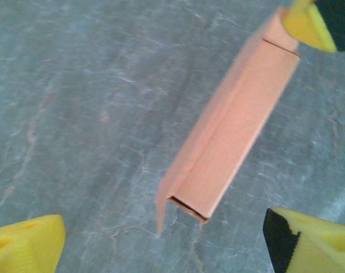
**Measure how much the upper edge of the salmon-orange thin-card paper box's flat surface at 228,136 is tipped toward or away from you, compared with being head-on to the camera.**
away by 6 degrees

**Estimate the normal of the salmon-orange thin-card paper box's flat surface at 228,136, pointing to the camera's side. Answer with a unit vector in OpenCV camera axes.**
x=0.04, y=-0.10, z=-0.99

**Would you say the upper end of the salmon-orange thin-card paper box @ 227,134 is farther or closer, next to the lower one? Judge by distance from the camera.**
farther

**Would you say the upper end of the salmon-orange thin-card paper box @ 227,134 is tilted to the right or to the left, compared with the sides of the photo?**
right

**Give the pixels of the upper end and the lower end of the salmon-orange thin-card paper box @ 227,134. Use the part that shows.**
295,11 and 168,239

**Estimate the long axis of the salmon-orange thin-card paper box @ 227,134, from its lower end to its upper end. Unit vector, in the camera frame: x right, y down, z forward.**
x=0.50, y=-0.86, z=0.10

